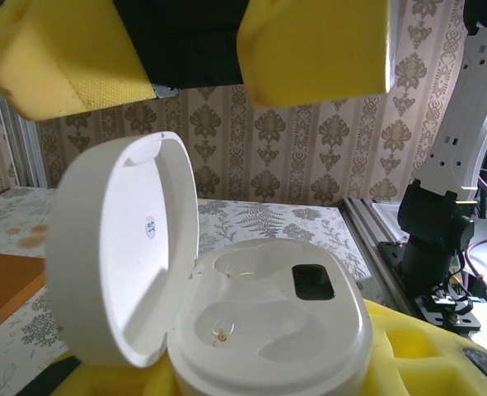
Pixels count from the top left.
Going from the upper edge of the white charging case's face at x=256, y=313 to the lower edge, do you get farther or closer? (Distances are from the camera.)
Closer.
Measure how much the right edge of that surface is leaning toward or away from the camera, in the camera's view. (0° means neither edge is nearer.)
6 degrees toward.
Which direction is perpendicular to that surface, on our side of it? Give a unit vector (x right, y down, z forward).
x=-0.08, y=-0.94, z=-0.33
